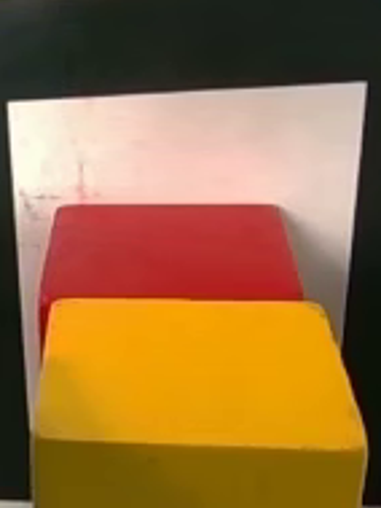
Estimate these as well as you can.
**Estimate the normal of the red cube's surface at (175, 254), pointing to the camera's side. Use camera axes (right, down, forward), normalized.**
x=0.03, y=-0.91, z=-0.41

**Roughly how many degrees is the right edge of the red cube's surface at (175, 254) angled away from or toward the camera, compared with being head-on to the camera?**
4° away

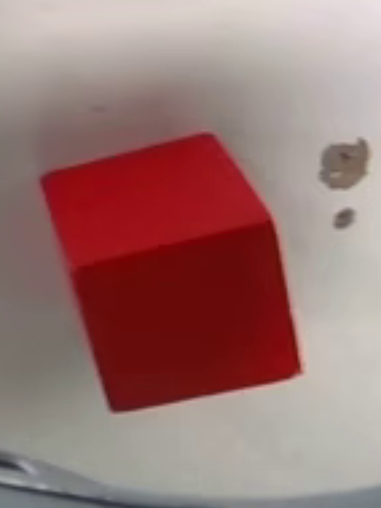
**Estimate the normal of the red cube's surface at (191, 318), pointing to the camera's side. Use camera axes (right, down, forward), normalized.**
x=0.28, y=0.49, z=-0.83

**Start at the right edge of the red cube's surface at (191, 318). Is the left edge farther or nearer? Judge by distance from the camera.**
nearer

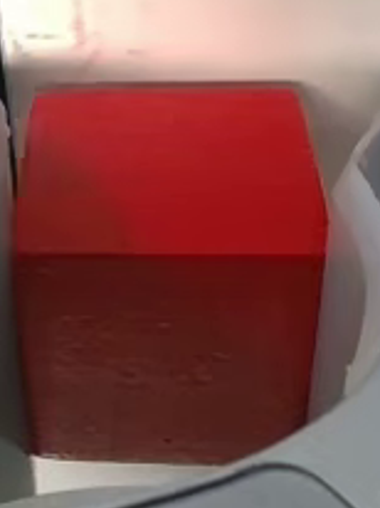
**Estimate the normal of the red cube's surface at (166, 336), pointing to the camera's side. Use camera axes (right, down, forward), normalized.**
x=0.00, y=0.58, z=-0.82

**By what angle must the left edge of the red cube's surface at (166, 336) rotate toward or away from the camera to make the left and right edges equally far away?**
turn it 2° toward the camera

